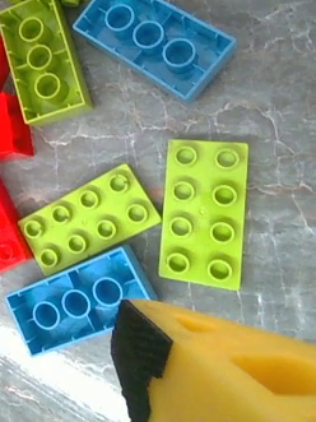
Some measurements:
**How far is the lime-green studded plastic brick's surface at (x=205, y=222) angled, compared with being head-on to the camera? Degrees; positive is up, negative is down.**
-1

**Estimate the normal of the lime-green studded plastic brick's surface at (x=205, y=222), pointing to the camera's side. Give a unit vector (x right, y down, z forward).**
[-0.10, 0.00, -1.00]

